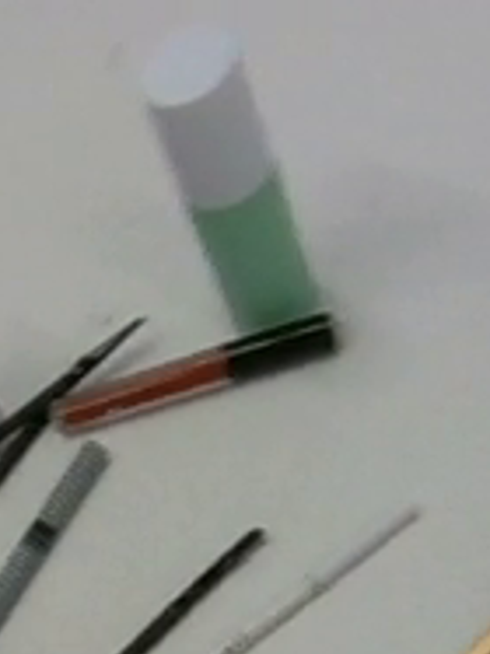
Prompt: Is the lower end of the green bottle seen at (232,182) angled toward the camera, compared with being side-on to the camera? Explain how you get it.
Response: Ends: lower (281,325); upper (180,31)
Axis, upper to lower (right, down, forward): [0.25, 0.61, 0.75]
Result: Nope.

